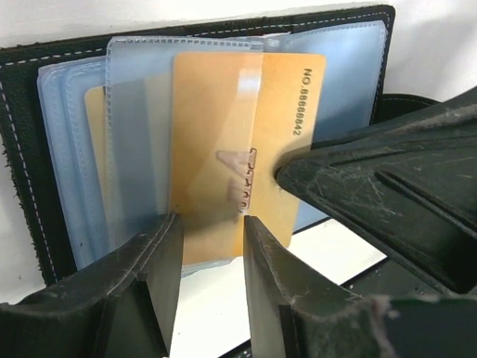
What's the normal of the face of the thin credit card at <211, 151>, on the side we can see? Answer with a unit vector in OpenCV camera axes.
x=0.44, y=0.49, z=-0.76
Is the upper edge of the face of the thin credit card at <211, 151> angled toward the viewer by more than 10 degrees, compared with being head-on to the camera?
Yes.
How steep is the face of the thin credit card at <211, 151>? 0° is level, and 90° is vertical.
7 degrees.
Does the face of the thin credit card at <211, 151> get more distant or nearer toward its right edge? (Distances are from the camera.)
More distant.
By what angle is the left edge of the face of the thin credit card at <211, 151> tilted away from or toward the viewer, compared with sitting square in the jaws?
25 degrees toward.
